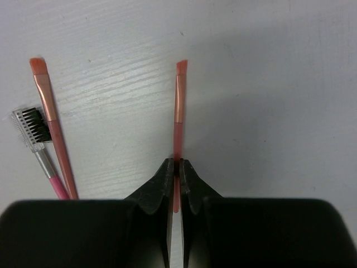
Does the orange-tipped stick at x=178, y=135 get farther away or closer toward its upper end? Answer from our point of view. Closer.
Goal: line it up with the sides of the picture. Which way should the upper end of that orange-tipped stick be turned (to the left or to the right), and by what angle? Turn it 2 degrees left.
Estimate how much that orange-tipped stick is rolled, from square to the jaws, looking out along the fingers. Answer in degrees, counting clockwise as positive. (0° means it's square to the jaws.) 3
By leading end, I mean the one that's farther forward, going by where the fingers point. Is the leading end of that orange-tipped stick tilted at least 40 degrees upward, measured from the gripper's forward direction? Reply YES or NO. YES
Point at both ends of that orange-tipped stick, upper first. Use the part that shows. x=181, y=59 and x=175, y=212
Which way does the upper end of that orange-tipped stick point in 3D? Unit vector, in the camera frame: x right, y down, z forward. [0.04, -0.97, -0.23]
